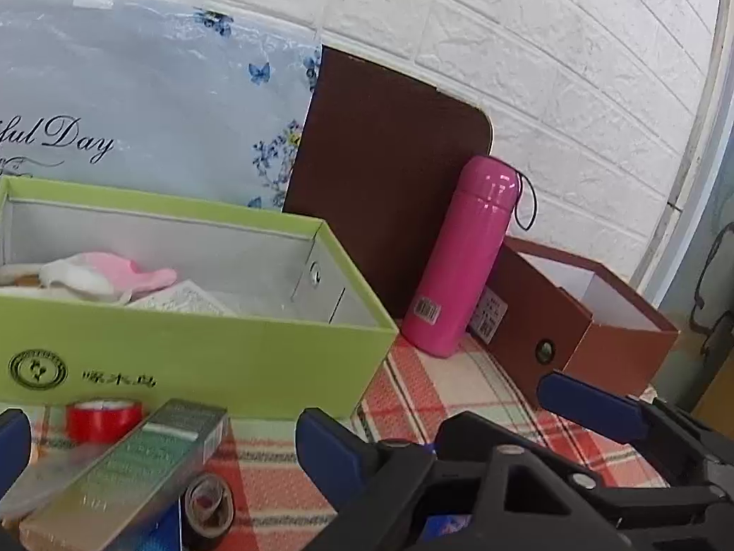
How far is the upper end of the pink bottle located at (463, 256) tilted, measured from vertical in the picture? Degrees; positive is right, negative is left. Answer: 21
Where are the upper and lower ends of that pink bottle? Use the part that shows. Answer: (497, 159) and (423, 350)
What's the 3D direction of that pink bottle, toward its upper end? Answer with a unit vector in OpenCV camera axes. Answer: [0.37, -0.91, -0.18]
